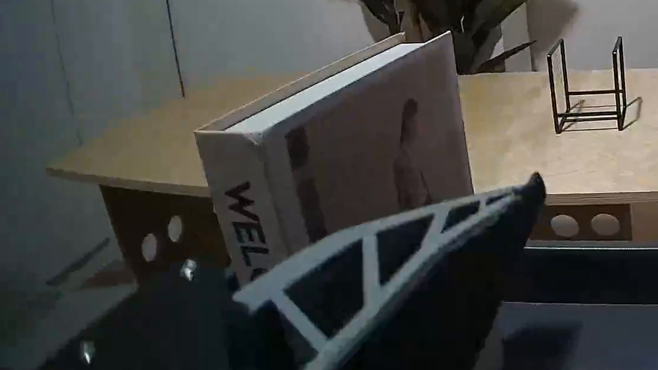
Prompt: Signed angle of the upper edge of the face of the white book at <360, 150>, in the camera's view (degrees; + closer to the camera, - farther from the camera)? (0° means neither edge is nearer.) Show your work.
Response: Normal (right, down, forward): [0.82, 0.05, -0.57]
Result: 3

